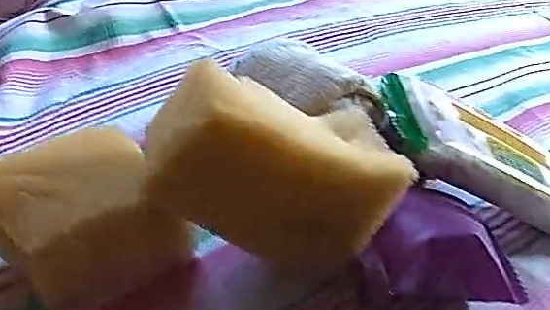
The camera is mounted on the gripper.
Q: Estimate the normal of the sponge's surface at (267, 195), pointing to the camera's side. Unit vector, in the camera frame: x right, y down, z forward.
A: (-0.02, 0.55, -0.84)
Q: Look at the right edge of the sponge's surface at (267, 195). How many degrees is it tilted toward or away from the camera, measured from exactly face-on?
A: 2 deg toward
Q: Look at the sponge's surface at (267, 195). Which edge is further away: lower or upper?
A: lower
